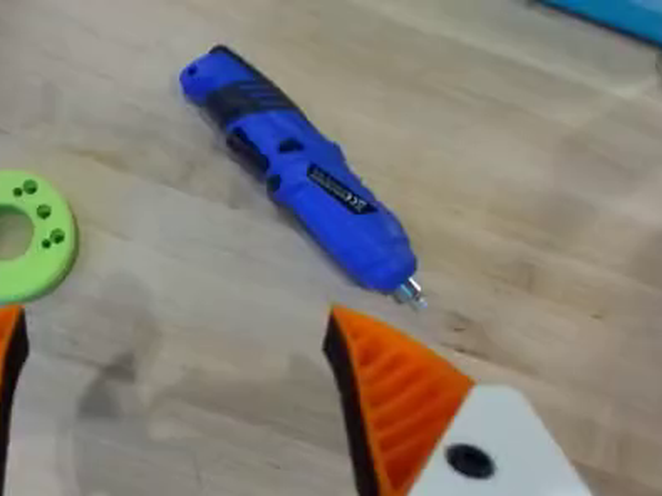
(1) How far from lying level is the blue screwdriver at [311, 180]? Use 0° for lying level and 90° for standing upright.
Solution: 0 degrees
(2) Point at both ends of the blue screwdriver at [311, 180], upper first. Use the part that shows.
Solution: [202, 52] and [420, 308]
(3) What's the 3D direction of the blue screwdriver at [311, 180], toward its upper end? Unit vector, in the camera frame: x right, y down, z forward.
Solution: x=-0.63, y=-0.77, z=-0.05
